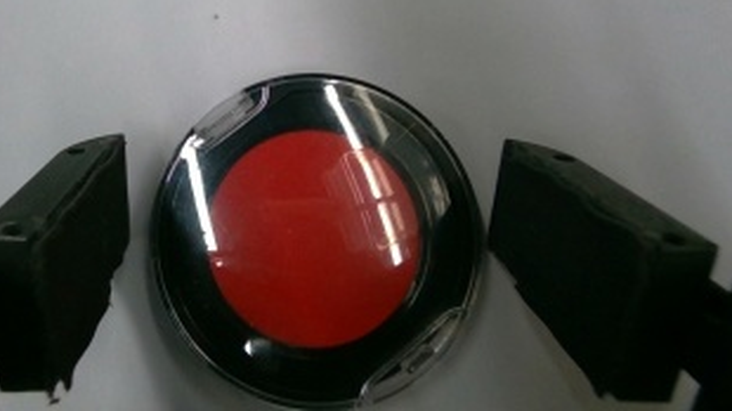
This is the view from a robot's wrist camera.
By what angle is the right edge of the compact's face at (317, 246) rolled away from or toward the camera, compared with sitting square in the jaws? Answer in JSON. {"direction": "none", "degrees": 0}
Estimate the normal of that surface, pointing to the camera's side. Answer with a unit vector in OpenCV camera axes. x=0.21, y=-0.06, z=-0.98
